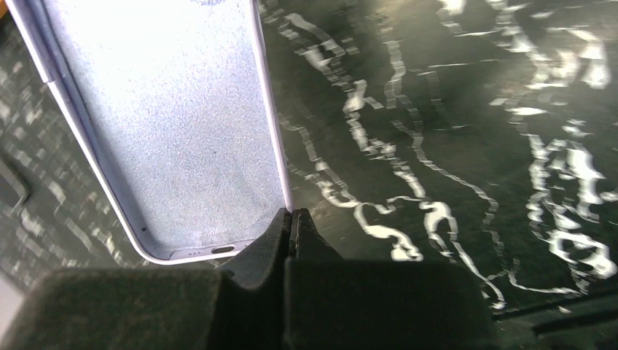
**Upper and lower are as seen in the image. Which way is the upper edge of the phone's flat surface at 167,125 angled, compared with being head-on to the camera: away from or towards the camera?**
Towards.

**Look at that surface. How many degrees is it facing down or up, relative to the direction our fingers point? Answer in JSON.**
{"direction": "up", "degrees": 22}

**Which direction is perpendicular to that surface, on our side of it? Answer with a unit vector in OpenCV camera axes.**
(0.02, 0.46, -0.89)

